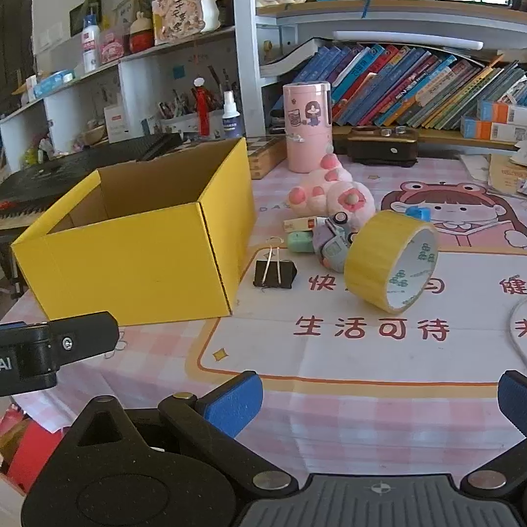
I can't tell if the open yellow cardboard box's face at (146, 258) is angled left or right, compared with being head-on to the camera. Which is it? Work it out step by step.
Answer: Normal (right, down, forward): (-0.08, 0.54, -0.83)
Result: left
